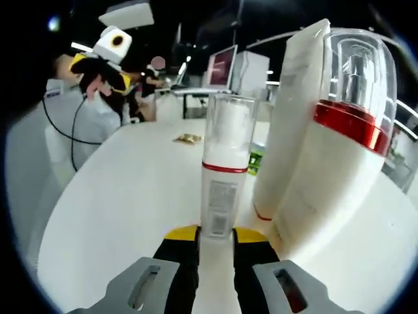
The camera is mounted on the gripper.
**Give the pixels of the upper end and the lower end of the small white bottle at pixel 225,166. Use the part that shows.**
235,95 and 214,237

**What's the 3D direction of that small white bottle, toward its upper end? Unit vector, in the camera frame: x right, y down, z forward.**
[0.09, -0.94, -0.33]

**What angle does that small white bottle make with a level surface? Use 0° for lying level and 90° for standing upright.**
82 deg

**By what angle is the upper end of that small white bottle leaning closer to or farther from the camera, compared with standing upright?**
farther from the camera by 8 deg

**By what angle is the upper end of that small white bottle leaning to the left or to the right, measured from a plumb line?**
to the right by 1 deg

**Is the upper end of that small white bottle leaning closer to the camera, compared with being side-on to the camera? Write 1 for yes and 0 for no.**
1

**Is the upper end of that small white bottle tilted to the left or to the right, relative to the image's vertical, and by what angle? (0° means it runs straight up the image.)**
to the right by 8 deg

